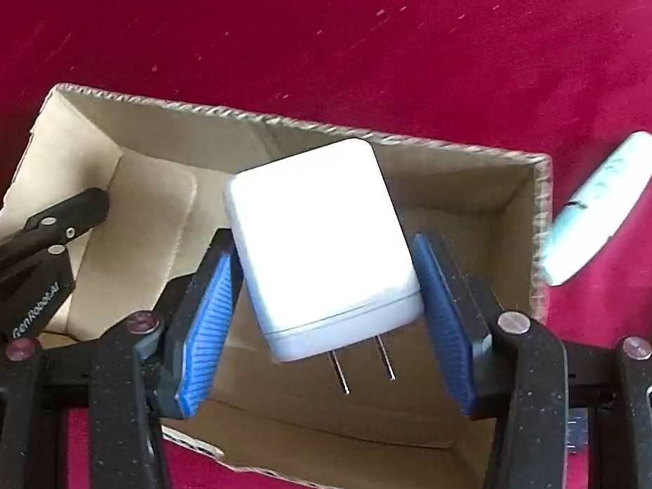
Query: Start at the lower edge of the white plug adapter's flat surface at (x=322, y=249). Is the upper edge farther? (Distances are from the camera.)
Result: yes
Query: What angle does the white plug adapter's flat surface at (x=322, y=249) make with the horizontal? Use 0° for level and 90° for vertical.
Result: 7°
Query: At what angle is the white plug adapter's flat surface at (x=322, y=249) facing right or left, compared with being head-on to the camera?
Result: left by 1°
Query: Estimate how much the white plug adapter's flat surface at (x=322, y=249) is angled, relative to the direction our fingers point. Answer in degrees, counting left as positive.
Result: 1
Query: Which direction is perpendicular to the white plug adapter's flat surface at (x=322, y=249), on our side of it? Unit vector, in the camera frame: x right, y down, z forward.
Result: [-0.02, -0.17, -0.99]
